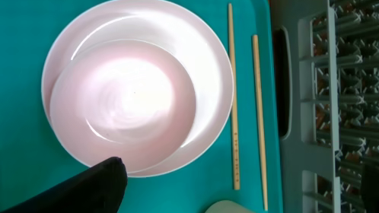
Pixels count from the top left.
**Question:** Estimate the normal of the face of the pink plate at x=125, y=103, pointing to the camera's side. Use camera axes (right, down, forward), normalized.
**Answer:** (0.28, 0.03, -0.96)

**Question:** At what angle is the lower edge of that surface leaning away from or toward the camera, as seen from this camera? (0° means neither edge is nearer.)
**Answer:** 1° away

